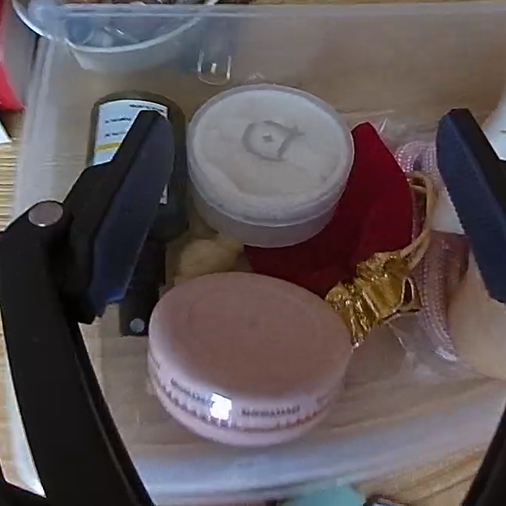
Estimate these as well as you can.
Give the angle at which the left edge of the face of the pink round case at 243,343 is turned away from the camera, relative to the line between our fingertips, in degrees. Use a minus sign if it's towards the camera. -4
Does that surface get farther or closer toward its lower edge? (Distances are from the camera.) closer
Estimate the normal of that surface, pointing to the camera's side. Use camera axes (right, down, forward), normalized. (0.01, -0.66, -0.75)
